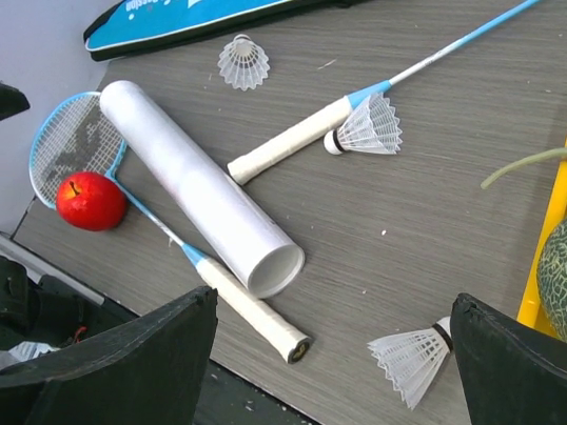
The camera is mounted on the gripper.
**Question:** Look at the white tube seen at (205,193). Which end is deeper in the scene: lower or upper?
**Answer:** Upper

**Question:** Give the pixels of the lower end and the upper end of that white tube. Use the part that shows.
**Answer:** (286,286) and (110,83)

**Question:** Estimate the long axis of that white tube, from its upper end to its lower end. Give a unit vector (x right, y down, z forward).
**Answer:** x=0.56, y=0.56, z=-0.61

